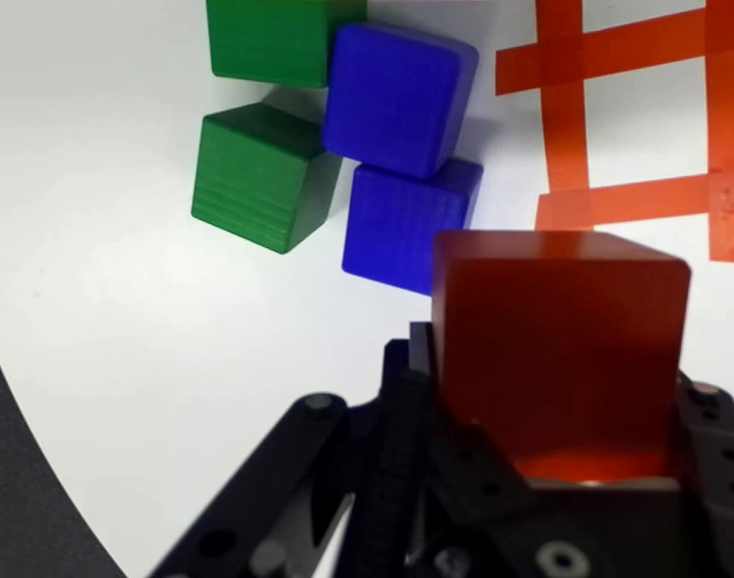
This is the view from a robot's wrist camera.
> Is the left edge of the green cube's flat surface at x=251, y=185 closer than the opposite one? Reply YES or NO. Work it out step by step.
Normal (right, down, forward): [-0.31, 0.42, -0.85]
Result: NO
